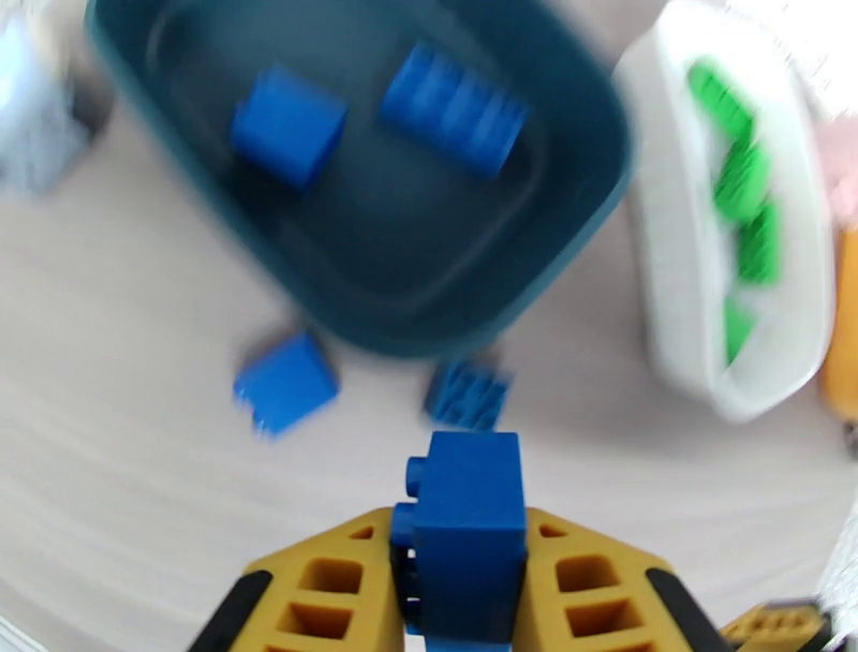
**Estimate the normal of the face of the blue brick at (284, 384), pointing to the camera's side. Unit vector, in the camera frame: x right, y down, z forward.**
(0.27, 0.05, -0.96)

